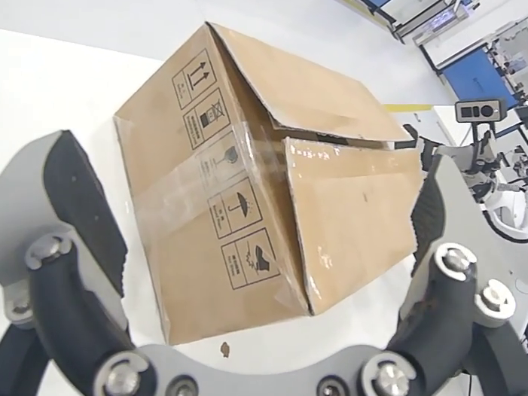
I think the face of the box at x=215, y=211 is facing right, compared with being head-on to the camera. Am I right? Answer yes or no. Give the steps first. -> Normal (right, down, forward): [-0.61, 0.08, -0.79]
Result: No
